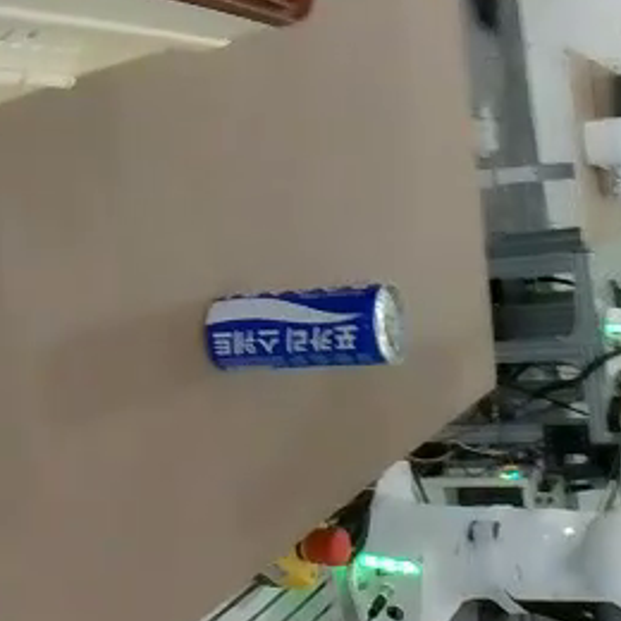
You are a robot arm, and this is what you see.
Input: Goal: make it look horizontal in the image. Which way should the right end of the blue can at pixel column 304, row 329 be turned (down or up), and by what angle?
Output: Turn it down by 4°
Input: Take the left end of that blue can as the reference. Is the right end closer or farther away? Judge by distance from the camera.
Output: Closer
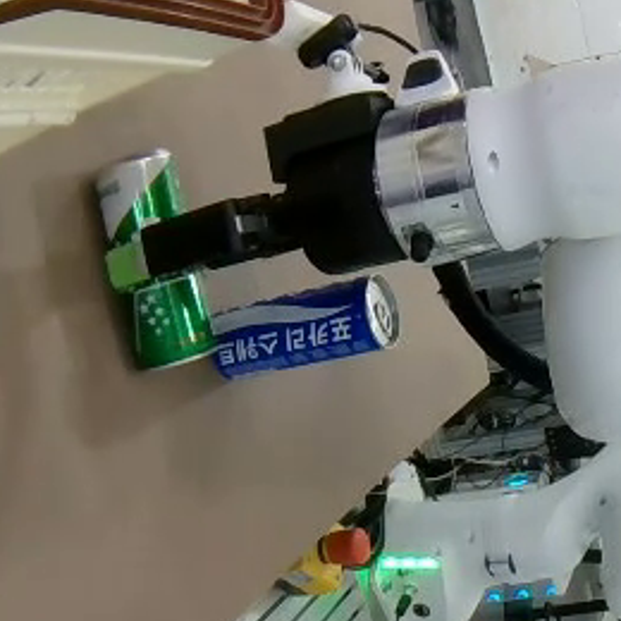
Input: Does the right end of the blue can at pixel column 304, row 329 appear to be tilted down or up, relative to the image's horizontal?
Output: Up
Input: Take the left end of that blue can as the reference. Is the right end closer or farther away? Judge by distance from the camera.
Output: Closer
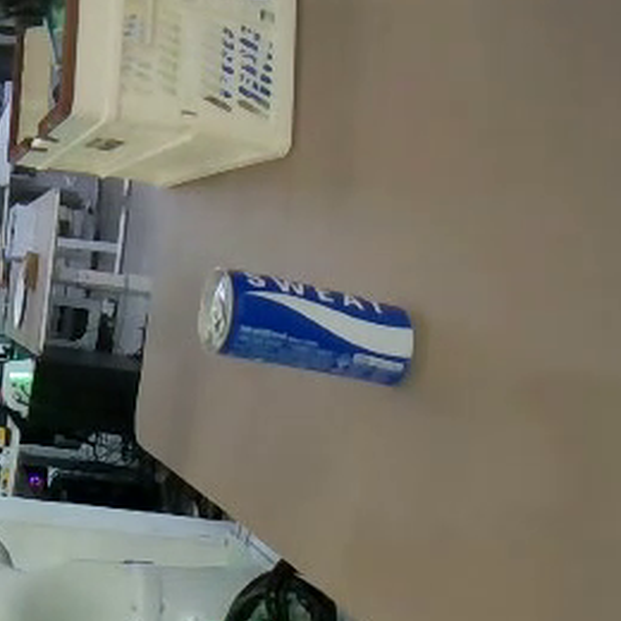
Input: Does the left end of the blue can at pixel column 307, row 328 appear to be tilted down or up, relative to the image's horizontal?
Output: Up
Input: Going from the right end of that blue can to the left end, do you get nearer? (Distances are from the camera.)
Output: Yes
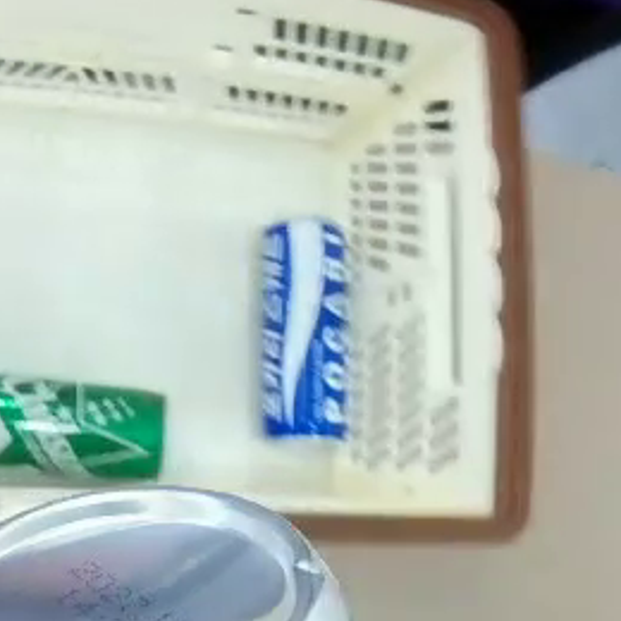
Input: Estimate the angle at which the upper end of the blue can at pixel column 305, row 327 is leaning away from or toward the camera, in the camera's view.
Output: Away by 10°
